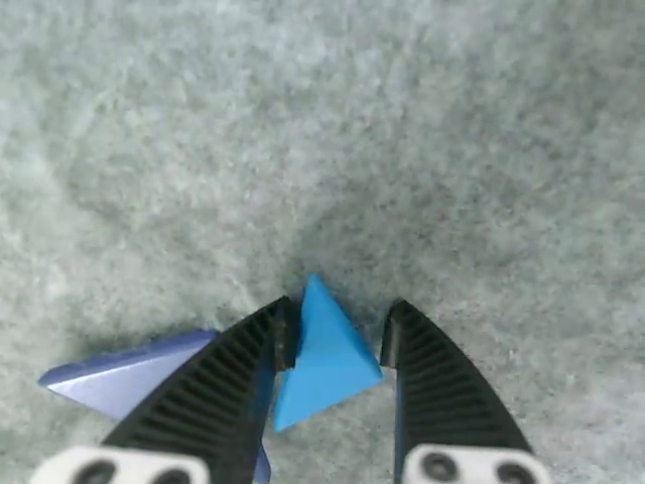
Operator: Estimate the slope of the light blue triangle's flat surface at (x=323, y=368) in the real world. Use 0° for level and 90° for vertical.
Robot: 4°
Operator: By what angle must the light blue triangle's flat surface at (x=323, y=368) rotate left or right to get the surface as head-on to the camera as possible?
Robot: turn it 7° right
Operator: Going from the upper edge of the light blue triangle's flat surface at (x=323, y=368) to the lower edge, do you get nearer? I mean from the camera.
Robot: no
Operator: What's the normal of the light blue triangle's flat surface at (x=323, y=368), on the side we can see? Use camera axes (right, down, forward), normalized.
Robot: x=-0.09, y=0.40, z=-0.91
